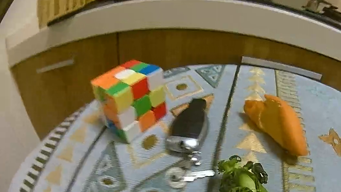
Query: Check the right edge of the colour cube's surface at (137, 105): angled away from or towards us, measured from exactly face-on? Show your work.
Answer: Normal (right, down, forward): x=0.67, y=0.32, z=-0.67
Result: Away from us.
